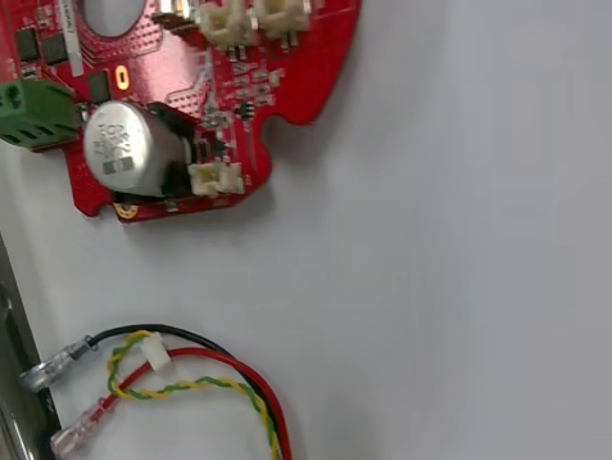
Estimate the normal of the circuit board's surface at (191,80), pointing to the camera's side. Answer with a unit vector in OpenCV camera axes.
[-0.31, -0.04, -0.95]
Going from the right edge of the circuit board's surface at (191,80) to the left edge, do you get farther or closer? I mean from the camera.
farther
